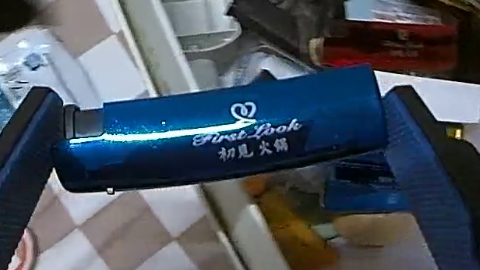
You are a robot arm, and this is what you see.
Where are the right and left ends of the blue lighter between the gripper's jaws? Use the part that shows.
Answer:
382,104 and 52,153
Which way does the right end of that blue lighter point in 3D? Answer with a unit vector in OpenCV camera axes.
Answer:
x=0.99, y=-0.16, z=0.04
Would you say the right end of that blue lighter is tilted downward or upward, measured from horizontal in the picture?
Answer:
Up
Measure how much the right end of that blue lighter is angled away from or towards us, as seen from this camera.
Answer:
0 deg
